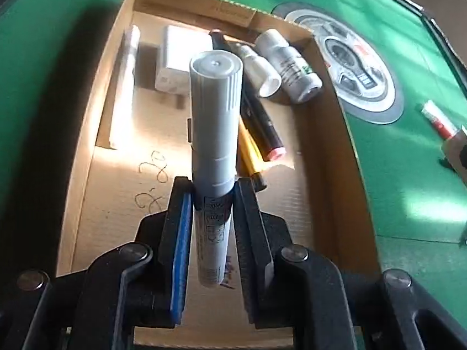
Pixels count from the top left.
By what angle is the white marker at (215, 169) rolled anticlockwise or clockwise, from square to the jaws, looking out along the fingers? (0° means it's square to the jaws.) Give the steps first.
Ends: lower (212, 286); upper (217, 50)
Axis, upper to lower (right, down, forward): x=-0.05, y=0.75, z=0.66
Fingers: x=-0.08, y=-0.47, z=0.88
Result: 0 degrees.
